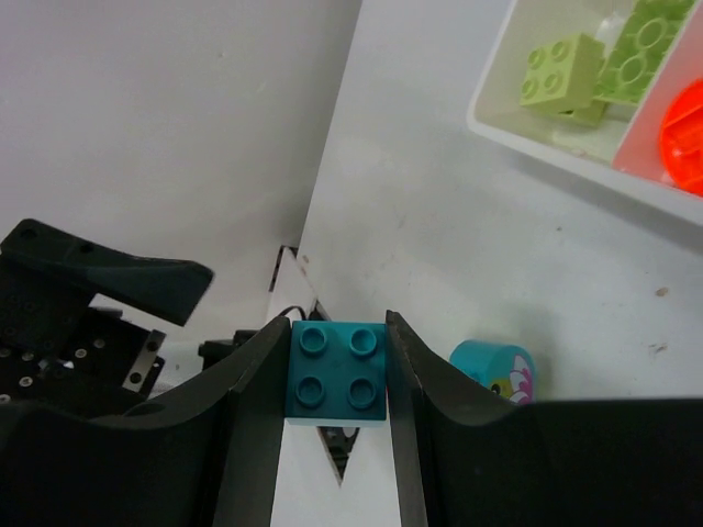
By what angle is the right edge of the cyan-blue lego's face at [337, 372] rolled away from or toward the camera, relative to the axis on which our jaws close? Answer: Away from the camera by 4 degrees.
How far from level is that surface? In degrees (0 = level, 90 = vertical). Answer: 66 degrees.
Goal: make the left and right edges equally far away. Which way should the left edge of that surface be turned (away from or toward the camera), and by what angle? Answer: Turn it away from the camera by 1 degree.
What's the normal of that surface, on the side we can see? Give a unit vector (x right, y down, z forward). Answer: [0.05, -0.34, -0.94]
